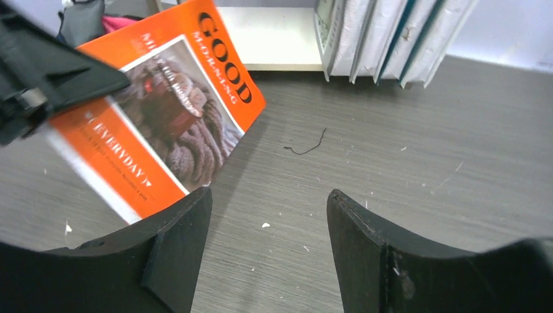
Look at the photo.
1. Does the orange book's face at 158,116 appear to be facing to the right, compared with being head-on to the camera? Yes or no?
Yes
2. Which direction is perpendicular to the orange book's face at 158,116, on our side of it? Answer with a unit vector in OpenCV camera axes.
x=0.83, y=-0.18, z=-0.53
